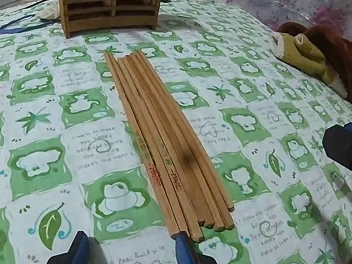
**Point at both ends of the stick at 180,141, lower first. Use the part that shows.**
219,231 and 133,54

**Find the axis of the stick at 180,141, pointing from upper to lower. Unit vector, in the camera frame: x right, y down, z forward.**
x=0.36, y=0.74, z=-0.57

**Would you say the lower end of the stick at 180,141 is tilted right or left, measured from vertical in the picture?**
right

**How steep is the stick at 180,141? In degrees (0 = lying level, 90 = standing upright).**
0 degrees

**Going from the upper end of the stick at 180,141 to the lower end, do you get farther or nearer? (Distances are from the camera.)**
nearer

